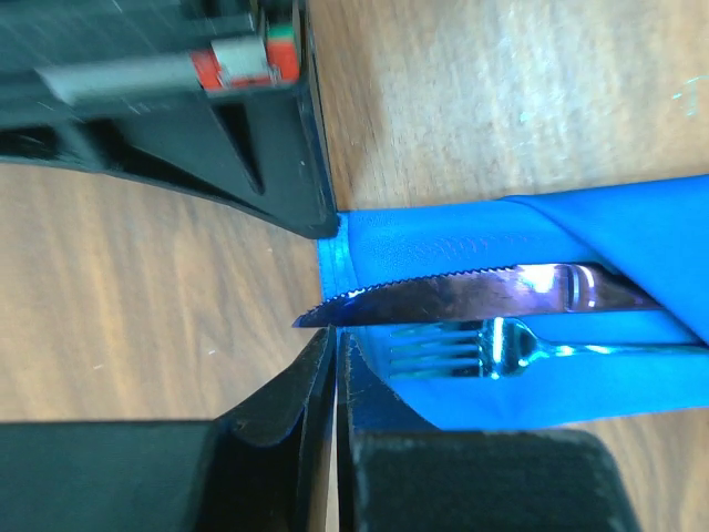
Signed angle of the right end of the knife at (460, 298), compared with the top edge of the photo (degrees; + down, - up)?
-6
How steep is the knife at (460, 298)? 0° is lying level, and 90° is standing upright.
1°
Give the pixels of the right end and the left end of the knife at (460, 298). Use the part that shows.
(655, 279) and (293, 314)
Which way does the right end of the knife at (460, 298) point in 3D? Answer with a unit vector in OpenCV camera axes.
(0.98, -0.11, -0.14)
